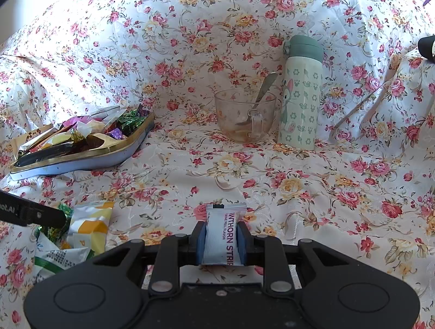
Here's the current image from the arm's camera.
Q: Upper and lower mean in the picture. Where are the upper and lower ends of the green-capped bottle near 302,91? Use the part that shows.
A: 306,35 and 294,148
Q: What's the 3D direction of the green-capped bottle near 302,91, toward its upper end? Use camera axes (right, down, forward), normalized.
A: [0.09, -0.96, -0.26]
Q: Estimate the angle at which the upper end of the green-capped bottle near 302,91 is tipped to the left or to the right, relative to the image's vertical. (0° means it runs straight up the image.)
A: 6 deg right
